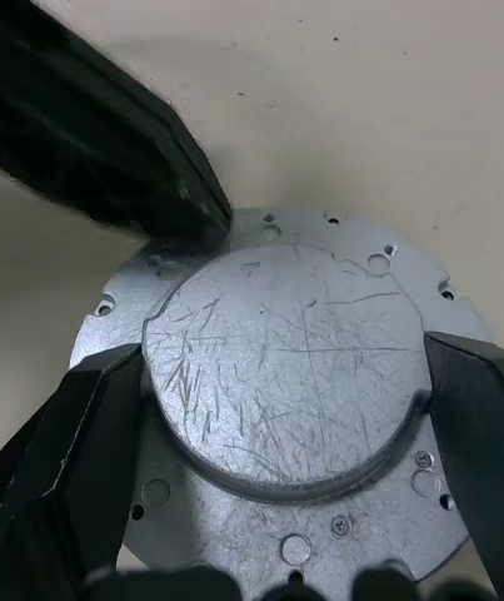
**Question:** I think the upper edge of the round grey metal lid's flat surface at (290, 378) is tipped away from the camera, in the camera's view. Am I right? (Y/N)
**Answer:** Y

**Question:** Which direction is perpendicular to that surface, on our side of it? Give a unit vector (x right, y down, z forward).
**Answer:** (0.02, -0.50, -0.86)

